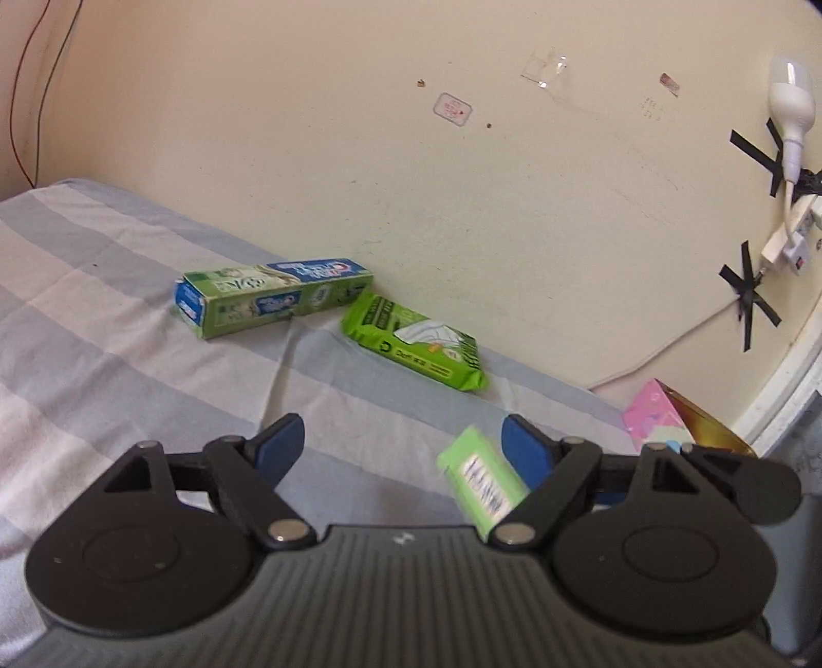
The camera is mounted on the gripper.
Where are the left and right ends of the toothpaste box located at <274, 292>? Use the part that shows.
<176, 312> and <372, 274>
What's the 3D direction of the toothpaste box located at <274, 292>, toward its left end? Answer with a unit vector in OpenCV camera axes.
x=-0.45, y=0.22, z=-0.87
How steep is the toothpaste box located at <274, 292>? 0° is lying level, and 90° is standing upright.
1°.
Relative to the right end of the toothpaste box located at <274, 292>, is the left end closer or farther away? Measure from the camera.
Closer.
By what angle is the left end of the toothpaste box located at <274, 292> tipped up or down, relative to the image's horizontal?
Down by 11°.
